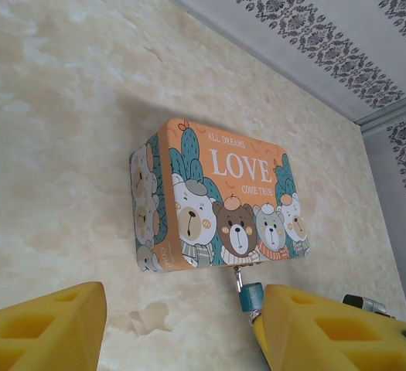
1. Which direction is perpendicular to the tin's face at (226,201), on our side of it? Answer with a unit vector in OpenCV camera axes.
(0.64, -0.31, -0.70)
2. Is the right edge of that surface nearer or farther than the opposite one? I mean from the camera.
farther
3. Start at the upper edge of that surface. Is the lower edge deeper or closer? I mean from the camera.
closer
